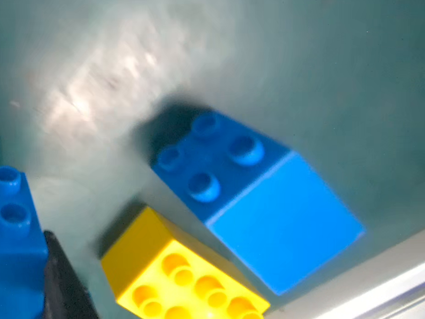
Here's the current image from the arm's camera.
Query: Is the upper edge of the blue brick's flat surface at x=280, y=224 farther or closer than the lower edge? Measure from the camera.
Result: closer
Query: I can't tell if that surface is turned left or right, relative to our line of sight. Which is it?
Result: right
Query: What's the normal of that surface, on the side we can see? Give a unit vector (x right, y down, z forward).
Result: (0.54, 0.45, -0.71)
